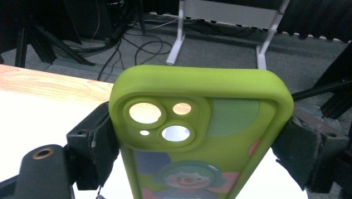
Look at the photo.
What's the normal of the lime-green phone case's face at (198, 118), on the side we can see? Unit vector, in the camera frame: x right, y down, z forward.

(0.01, 0.61, -0.79)

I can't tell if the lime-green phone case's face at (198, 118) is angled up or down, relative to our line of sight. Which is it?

Down.

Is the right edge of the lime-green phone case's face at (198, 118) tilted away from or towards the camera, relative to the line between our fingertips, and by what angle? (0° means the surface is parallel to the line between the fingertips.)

0 degrees.

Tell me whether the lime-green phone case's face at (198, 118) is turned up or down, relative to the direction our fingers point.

Down.

